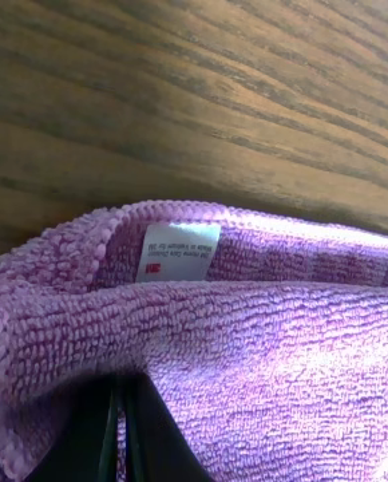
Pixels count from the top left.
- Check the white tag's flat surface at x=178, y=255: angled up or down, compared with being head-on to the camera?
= down
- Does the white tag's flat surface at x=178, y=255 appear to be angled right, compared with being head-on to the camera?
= yes
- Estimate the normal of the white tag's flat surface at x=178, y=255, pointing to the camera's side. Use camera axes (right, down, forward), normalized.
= (0.60, 0.29, -0.74)
